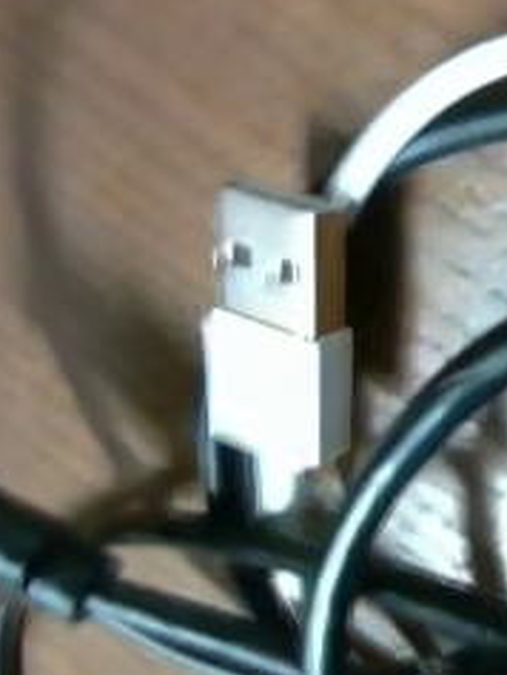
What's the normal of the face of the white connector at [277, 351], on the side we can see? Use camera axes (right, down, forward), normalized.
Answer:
(-0.62, 0.26, -0.74)
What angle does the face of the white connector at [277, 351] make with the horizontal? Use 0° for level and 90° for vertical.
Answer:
3°.
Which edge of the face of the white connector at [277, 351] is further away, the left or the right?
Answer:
Left.
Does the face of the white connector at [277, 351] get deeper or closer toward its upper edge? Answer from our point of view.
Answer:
Closer.
